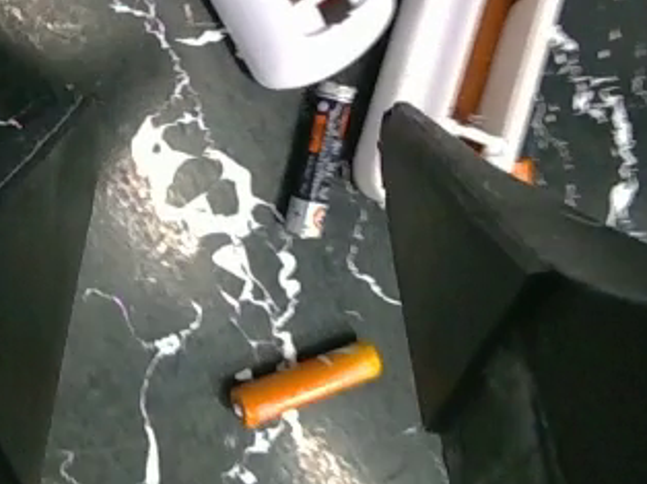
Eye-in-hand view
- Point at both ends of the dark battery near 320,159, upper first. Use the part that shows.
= 341,84 and 298,237
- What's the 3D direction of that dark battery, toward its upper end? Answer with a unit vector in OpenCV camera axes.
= x=0.28, y=-0.93, z=-0.23
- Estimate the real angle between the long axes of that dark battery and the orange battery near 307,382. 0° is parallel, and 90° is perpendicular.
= 67 degrees
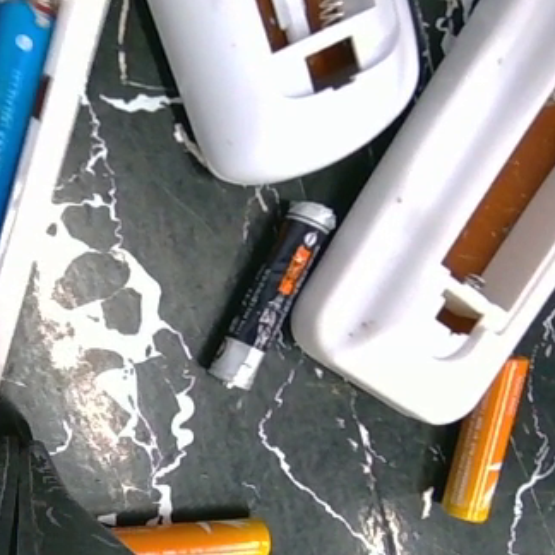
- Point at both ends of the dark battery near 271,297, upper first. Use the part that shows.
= 321,205 and 224,384
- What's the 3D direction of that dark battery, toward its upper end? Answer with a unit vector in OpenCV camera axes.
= x=0.45, y=-0.89, z=0.08
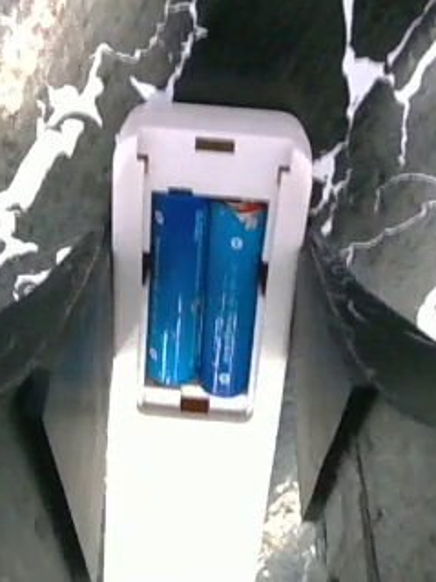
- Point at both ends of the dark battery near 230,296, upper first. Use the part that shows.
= 237,201 and 223,396
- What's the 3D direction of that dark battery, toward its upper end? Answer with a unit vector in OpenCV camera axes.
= x=0.06, y=-0.87, z=-0.49
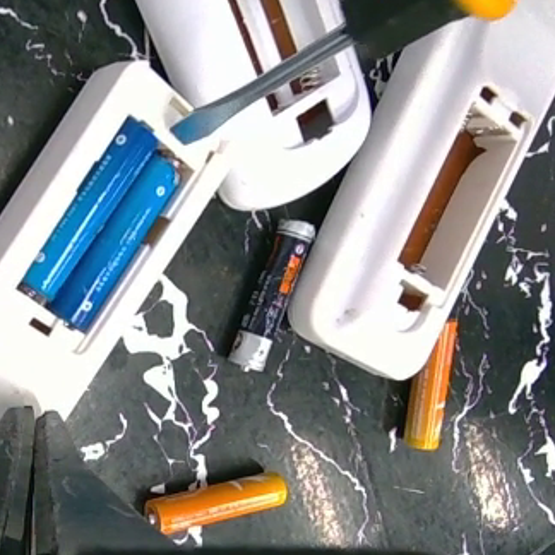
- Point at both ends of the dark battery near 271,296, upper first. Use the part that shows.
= 302,220 and 242,369
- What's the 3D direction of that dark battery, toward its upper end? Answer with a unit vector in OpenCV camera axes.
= x=0.35, y=-0.93, z=0.06
